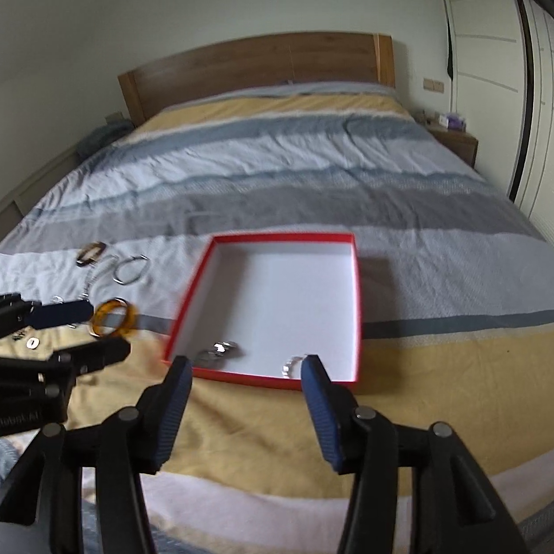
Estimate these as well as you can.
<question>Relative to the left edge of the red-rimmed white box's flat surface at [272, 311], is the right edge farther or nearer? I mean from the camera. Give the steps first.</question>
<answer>Normal (right, down, forward): [-0.12, -0.68, -0.73]
Result: nearer</answer>
